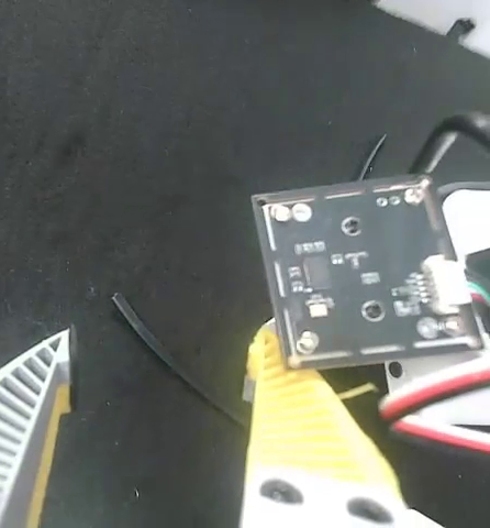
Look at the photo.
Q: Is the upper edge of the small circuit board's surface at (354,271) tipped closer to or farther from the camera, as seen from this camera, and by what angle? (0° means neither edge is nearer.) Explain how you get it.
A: Normal (right, down, forward): (0.03, -0.18, -0.98)
Result: Farther from the camera by 10°
